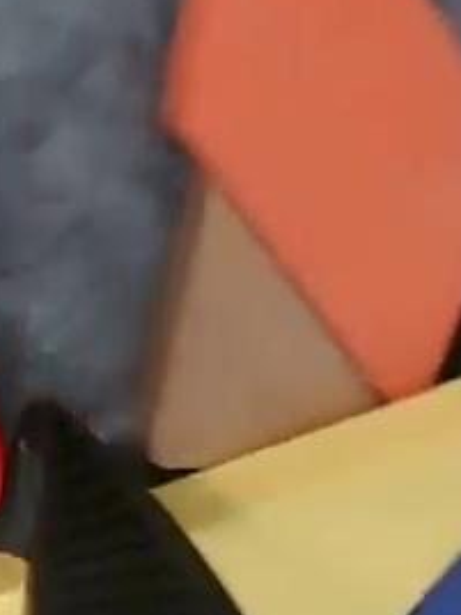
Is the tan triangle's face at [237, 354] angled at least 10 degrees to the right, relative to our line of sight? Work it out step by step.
Normal (right, down, forward): (0.41, 0.45, -0.80)
Result: Yes
